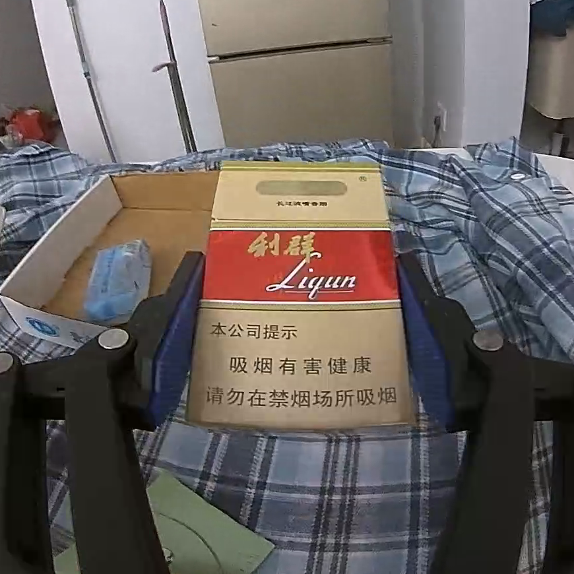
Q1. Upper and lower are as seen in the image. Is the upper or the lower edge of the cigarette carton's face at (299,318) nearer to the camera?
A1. The lower edge

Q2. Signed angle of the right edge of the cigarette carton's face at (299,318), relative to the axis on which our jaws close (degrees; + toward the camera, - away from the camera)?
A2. 0

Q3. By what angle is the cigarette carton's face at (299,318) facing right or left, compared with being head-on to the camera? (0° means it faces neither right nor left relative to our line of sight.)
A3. 0°

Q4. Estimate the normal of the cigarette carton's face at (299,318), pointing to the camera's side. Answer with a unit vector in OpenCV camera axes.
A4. [-0.02, -0.42, -0.91]

